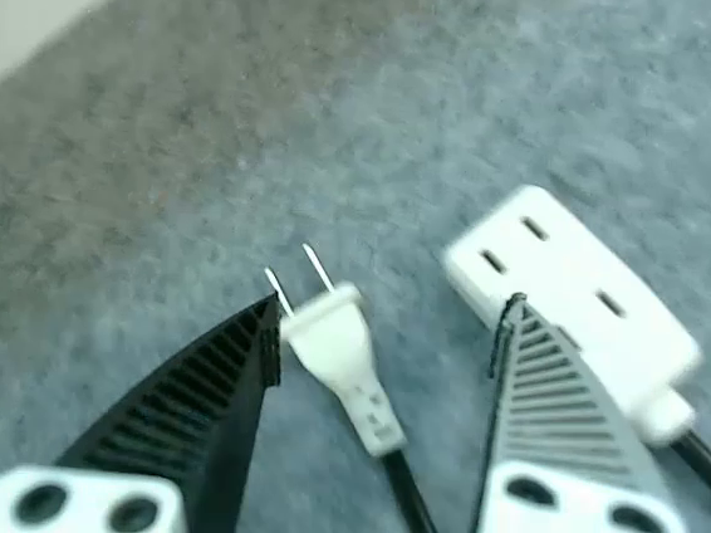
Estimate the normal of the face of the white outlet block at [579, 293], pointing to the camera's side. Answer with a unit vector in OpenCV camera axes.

x=-0.17, y=-0.29, z=-0.94

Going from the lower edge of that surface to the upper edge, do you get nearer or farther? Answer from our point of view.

Farther.

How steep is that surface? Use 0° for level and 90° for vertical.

3 degrees.

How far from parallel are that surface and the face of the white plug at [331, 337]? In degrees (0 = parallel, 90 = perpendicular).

12 degrees.

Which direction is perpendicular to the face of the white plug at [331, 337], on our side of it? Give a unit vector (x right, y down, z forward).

x=0.03, y=-0.24, z=-0.97

